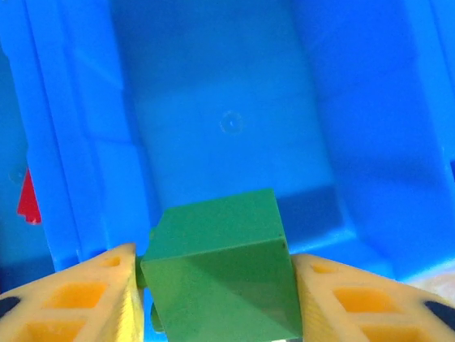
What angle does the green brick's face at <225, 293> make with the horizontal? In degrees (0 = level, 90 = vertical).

16 deg

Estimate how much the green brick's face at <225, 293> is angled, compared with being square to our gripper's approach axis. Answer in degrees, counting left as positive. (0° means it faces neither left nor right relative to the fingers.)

1

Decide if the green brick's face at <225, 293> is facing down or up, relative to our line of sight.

Down

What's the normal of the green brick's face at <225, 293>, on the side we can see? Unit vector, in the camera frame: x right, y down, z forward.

(0.00, 0.32, -0.95)

